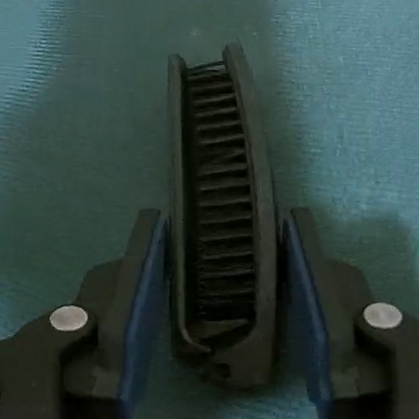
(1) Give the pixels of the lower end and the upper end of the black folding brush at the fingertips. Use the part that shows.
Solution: <227, 391> and <215, 45>
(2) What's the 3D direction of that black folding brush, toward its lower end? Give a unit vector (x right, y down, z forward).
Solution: x=0.02, y=0.93, z=-0.36
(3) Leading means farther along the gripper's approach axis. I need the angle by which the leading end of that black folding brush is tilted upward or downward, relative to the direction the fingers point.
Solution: upward by 41 deg
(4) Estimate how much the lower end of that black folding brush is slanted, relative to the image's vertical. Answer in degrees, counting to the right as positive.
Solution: 2
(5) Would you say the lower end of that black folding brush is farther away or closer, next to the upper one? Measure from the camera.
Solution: closer
